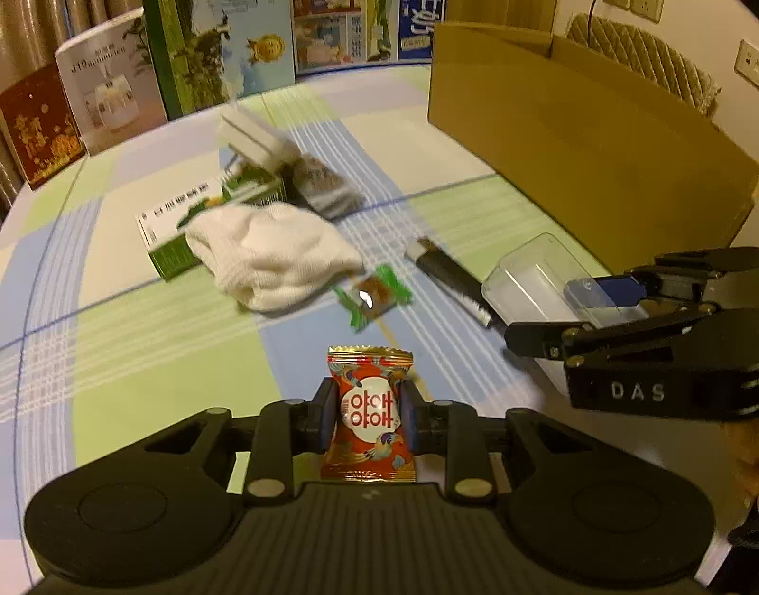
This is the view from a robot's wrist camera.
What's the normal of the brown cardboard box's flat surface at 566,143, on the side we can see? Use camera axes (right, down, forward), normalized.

(-0.88, 0.39, -0.28)

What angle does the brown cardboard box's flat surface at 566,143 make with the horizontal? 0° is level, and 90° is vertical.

87 deg

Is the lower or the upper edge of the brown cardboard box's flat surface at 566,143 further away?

the lower edge

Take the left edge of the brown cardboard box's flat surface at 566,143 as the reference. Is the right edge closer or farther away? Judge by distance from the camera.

closer

